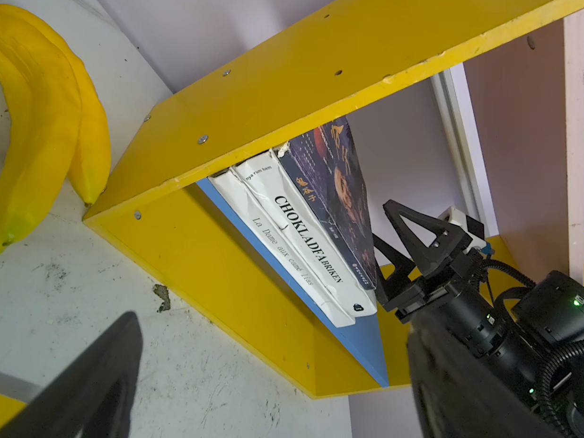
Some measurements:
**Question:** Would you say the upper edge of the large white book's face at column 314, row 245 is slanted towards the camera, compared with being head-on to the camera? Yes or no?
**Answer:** yes

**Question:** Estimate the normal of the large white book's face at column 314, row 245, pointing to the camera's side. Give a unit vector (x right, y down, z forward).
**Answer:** x=-0.03, y=0.76, z=-0.65

